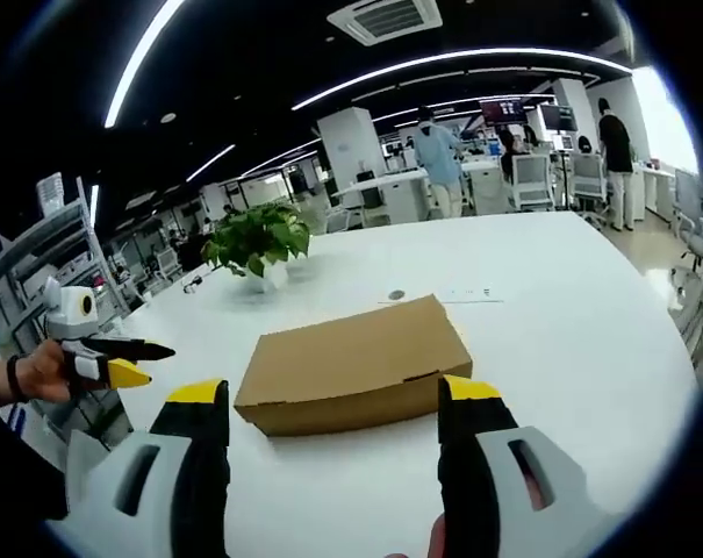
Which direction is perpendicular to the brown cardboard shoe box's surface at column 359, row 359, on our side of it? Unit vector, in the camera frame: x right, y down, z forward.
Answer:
(-0.27, -0.87, -0.42)
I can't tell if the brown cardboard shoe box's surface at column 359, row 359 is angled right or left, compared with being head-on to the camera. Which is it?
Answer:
left
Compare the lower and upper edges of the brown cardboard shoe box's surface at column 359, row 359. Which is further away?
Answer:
the upper edge
